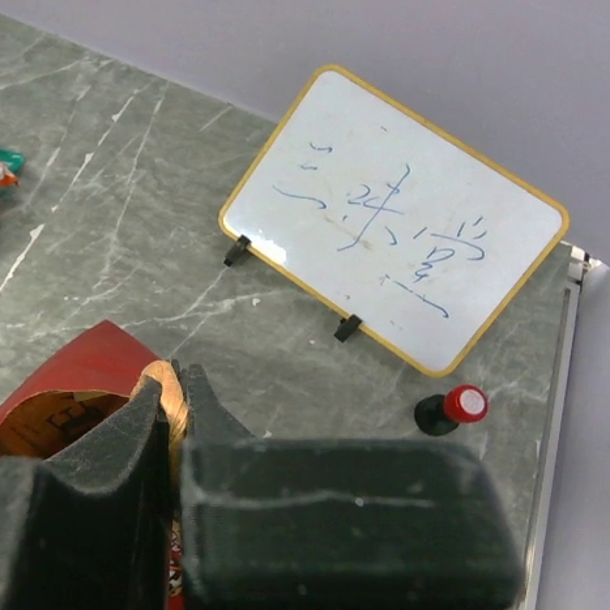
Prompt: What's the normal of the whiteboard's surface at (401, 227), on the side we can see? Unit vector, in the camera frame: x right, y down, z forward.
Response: [-0.01, 0.05, -1.00]

